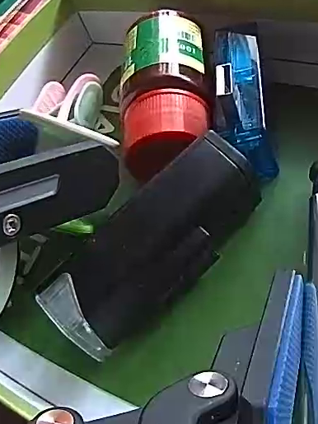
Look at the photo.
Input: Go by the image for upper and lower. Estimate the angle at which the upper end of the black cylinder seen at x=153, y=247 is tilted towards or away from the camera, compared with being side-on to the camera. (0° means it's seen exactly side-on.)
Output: Away by 4°
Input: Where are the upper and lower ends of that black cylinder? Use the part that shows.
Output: x=243, y=157 and x=67, y=338
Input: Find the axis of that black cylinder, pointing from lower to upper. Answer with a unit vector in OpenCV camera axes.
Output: (0.71, -0.69, 0.13)
